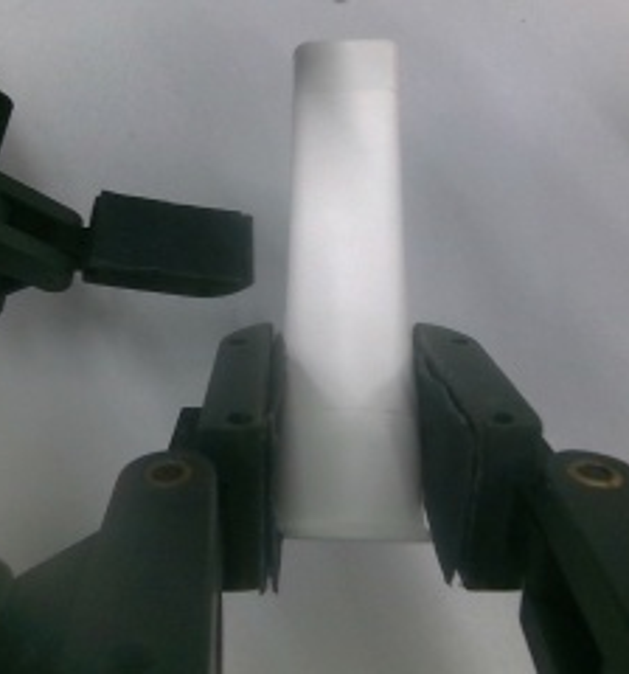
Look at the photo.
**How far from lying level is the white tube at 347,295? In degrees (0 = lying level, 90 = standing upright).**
4°

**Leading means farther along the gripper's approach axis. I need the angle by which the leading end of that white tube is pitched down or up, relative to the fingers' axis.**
up by 56°

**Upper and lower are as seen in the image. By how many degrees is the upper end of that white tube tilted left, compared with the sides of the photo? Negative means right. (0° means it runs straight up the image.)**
-1

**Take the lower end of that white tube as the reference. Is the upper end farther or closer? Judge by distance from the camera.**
farther

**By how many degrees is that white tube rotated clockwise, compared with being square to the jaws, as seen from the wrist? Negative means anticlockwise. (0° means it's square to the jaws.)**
2

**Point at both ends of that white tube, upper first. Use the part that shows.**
349,42 and 345,537

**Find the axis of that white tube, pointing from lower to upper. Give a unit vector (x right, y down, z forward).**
x=0.02, y=-0.96, z=0.28

